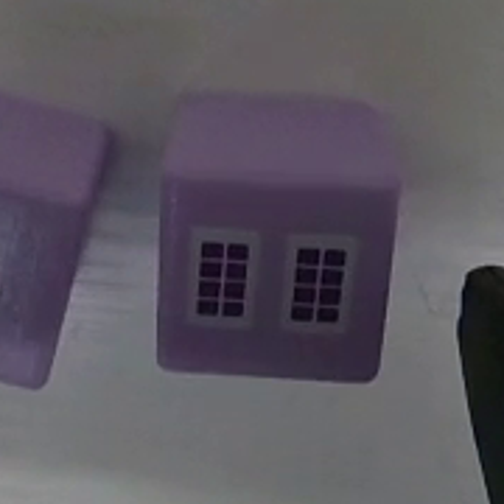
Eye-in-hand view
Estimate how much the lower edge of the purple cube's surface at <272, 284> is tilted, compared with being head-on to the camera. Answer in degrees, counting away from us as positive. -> 27
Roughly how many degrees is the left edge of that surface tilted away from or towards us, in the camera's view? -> 2° towards
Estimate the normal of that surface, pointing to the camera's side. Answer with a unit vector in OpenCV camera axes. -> (0.01, 0.42, -0.91)
